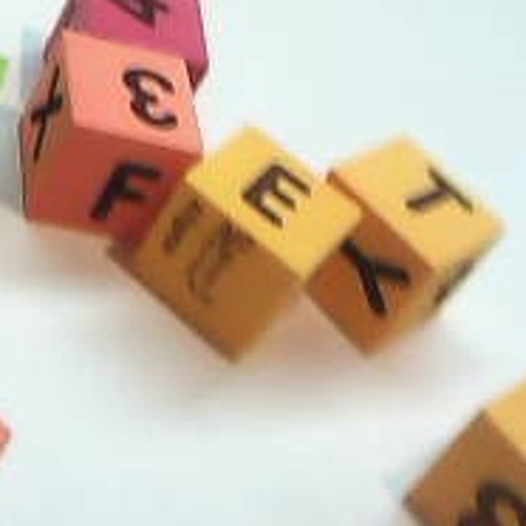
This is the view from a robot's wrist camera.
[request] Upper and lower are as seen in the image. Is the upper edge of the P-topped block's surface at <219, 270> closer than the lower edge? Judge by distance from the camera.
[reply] Yes.
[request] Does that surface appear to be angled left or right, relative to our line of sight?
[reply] Left.
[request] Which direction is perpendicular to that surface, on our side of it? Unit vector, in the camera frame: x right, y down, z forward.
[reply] x=-0.45, y=0.45, z=-0.77
